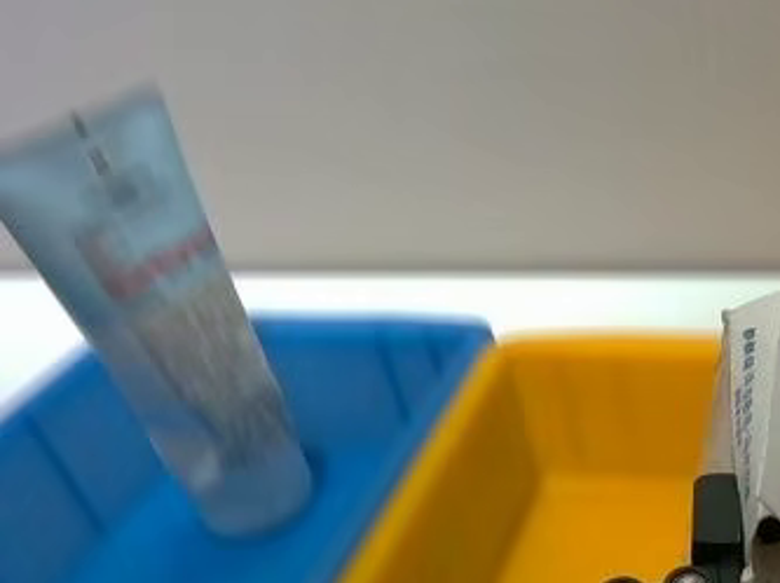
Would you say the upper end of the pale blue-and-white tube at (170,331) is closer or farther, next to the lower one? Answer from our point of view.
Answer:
Closer
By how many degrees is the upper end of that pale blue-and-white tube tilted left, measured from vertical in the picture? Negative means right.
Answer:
29
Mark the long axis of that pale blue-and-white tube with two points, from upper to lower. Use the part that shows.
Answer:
(46,112) and (278,522)
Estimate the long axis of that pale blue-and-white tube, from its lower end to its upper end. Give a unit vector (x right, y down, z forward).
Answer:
x=-0.25, y=-0.80, z=-0.54
